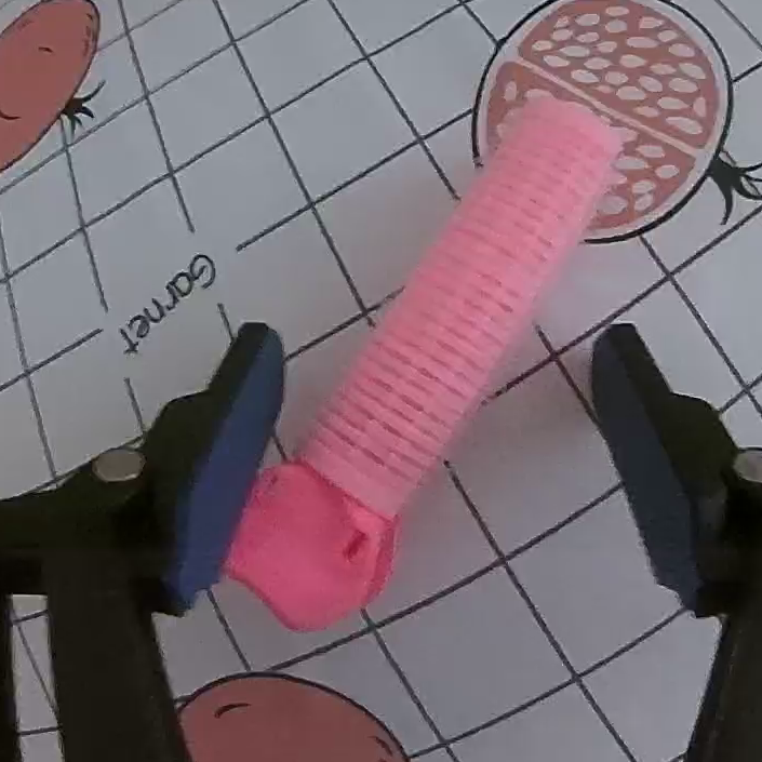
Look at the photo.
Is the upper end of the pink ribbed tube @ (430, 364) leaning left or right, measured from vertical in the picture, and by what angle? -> Right by 32 deg.
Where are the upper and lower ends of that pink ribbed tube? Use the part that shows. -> (585, 104) and (263, 612)
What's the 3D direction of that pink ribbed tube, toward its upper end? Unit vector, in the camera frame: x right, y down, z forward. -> x=0.54, y=-0.84, z=0.04
